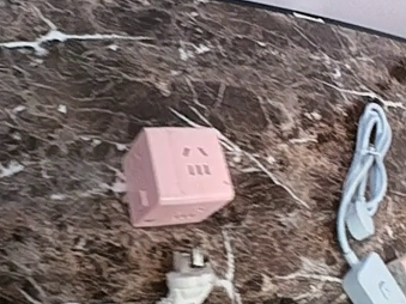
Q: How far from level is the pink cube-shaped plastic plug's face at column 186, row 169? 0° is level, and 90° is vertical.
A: 1 deg.
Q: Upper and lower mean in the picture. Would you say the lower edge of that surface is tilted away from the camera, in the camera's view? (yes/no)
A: No.
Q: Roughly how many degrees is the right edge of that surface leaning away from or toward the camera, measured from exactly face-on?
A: Away from the camera by 27 deg.
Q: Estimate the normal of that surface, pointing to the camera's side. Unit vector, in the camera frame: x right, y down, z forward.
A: x=0.44, y=-0.44, z=-0.78
